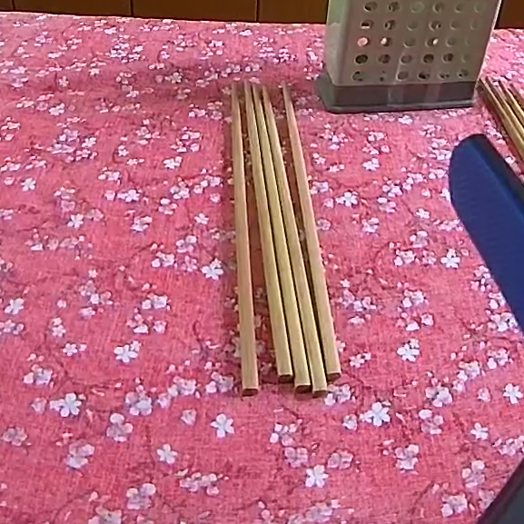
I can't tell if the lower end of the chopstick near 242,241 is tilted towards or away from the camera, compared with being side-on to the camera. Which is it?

Towards

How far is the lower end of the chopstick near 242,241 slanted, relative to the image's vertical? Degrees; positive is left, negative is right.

-3

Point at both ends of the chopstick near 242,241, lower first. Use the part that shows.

250,394 and 234,85

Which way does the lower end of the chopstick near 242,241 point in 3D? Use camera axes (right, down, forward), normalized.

[0.07, 0.76, -0.65]

